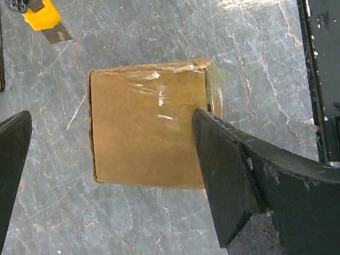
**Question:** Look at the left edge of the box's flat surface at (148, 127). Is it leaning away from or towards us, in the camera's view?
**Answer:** away

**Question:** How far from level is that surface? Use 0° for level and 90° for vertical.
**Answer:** 1 degree

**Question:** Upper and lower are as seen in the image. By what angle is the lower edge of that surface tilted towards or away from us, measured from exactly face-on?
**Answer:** 11 degrees away

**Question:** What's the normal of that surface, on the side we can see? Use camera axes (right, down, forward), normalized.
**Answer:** [-0.18, 0.18, -0.97]

